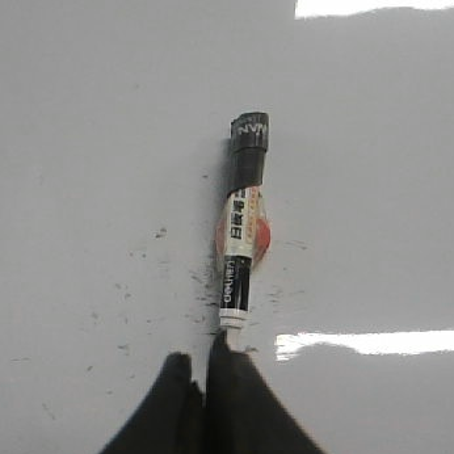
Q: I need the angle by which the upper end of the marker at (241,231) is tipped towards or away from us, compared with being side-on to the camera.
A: Away by 10 degrees.
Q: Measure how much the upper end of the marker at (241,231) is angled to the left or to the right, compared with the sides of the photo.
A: Right by 5 degrees.
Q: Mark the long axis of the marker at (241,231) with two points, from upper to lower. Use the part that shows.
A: (253,112) and (230,348)
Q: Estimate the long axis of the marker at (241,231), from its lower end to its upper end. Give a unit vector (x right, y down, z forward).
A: x=0.09, y=-0.98, z=0.17
